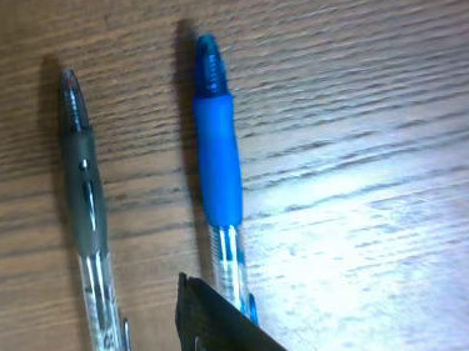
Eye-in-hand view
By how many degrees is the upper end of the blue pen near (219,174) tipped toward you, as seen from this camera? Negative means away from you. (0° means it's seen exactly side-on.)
26
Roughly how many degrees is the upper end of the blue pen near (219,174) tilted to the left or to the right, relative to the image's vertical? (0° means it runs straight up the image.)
To the left by 6°
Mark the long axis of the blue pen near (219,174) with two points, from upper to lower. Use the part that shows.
(205,35) and (233,322)
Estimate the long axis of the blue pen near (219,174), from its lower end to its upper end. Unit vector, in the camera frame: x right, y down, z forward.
[-0.06, -0.91, -0.40]
